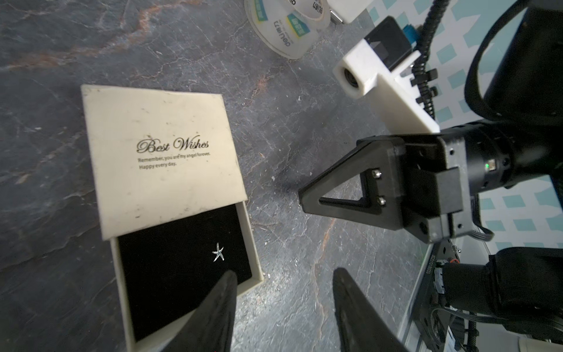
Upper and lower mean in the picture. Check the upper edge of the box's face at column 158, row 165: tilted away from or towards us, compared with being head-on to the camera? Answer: away
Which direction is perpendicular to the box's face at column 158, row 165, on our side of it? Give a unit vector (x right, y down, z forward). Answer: (0.55, -0.25, -0.80)
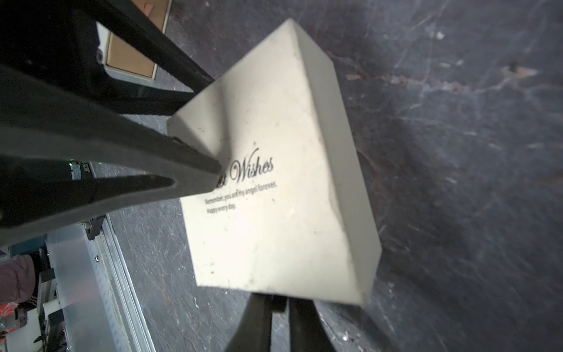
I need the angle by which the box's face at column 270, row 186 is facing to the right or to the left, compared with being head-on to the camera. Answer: 35° left
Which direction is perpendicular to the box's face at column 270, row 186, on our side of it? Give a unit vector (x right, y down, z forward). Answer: (-0.52, 0.08, -0.85)
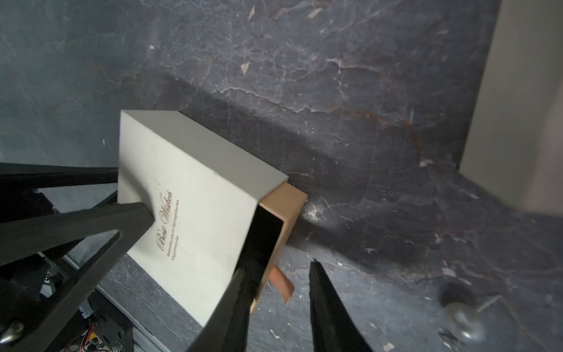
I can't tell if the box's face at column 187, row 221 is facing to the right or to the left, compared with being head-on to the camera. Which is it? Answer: left
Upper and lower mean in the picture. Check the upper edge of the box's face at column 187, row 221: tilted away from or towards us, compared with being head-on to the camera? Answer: towards
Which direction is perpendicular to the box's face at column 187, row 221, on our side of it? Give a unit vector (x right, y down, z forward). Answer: (-0.39, 0.24, -0.89)
